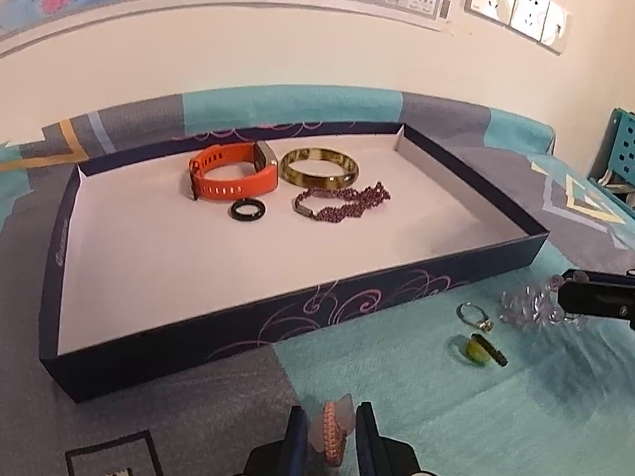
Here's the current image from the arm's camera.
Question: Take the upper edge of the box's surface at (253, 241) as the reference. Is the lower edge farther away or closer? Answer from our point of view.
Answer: closer

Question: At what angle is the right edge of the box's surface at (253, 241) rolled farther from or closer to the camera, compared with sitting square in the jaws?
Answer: farther by 8 degrees

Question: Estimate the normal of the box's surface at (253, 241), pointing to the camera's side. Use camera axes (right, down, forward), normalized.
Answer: x=0.13, y=-0.79, z=-0.61

